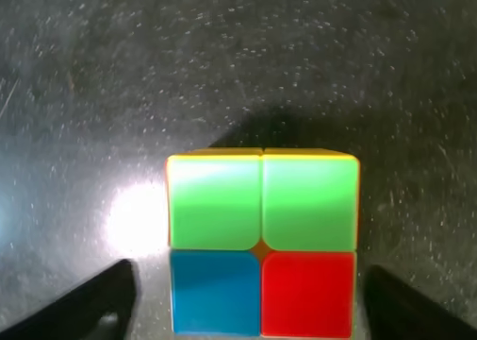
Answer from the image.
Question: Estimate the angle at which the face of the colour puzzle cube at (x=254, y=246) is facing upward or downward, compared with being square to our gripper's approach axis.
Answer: 23 degrees up.

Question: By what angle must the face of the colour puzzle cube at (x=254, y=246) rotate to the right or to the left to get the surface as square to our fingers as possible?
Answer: Turn it 3 degrees right.

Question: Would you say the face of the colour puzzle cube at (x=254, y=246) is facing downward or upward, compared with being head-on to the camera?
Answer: Down.

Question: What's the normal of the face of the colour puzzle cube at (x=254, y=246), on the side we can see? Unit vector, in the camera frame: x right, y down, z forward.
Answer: (-0.09, 0.09, -0.99)

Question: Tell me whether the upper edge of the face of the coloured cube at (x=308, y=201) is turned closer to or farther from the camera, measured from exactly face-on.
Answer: Closer.

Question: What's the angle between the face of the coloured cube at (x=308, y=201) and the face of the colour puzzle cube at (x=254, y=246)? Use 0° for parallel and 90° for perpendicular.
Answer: 0 degrees.

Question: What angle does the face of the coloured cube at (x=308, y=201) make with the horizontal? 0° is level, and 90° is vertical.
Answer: 0 degrees.

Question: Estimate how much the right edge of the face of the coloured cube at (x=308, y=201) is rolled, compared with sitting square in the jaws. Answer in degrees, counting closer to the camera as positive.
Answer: 2

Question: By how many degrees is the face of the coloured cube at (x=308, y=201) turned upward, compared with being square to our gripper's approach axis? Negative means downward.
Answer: 22

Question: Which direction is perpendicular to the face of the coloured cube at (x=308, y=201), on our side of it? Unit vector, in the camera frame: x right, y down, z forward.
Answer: (-0.09, 0.10, -0.99)

